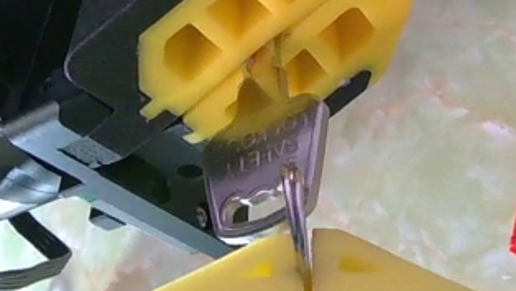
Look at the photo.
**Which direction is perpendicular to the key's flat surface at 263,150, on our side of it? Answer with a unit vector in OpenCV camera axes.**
[-0.68, -0.53, -0.52]

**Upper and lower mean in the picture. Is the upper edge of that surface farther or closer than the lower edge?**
Farther.

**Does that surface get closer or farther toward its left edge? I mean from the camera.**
Farther.

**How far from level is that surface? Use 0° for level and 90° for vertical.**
26°.

